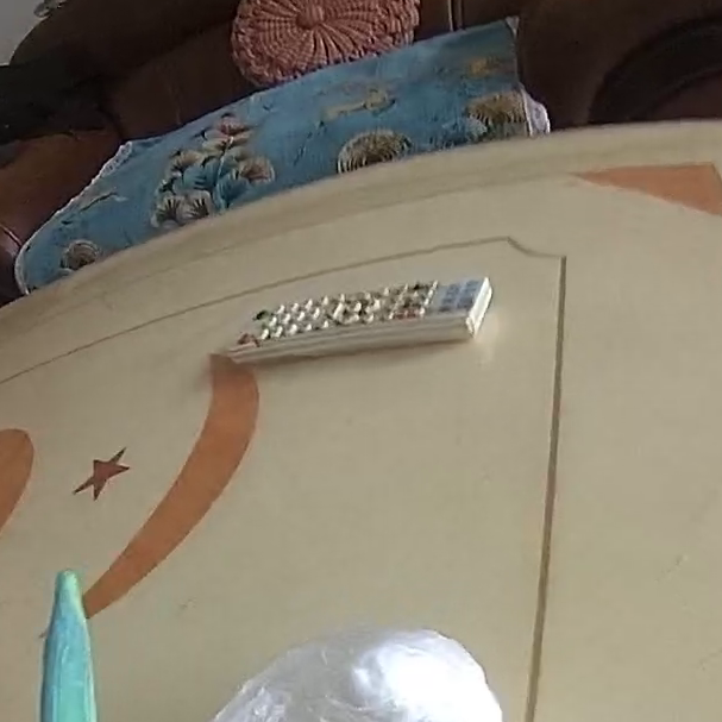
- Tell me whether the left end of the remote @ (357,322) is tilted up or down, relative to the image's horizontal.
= Down
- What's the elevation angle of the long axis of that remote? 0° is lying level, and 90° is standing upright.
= 0°
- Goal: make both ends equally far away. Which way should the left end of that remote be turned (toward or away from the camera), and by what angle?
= Turn it toward the camera by 27°
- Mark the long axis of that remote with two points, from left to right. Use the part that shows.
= (222,347) and (494,305)
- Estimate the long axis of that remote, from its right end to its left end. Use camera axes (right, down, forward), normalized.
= (-0.89, 0.11, 0.44)
